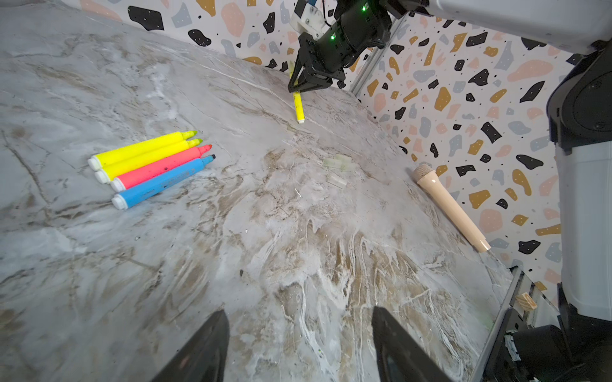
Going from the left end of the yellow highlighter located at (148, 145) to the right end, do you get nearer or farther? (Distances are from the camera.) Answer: farther
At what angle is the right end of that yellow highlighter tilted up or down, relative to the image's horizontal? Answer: up by 17°
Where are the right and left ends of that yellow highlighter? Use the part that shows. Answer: (196, 131) and (88, 164)
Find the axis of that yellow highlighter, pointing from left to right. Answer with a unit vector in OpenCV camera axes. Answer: (0.45, -0.43, 0.78)
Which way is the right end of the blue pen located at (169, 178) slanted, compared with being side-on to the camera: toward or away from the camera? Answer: away from the camera
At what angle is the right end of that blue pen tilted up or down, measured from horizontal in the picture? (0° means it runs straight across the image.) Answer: up by 26°
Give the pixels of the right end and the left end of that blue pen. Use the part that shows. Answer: (215, 156) and (114, 206)
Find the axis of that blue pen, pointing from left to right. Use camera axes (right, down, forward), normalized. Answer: (0.42, -0.45, 0.78)
